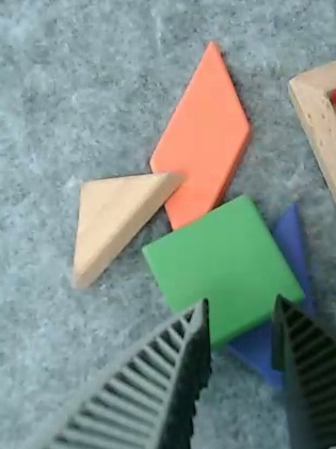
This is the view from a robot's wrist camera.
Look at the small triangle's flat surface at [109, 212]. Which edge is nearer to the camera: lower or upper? Lower
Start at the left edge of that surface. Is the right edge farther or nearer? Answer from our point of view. Nearer
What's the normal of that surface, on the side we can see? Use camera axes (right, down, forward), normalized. [-0.48, -0.31, -0.82]
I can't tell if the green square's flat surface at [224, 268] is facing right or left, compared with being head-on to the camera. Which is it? Left
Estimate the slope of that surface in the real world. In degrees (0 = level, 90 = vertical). 1 deg
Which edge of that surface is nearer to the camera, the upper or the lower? Lower
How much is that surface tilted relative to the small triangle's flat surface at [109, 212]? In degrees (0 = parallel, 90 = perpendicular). 14 deg
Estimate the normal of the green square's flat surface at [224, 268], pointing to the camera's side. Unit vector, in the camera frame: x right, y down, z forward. [-0.27, -0.26, -0.93]
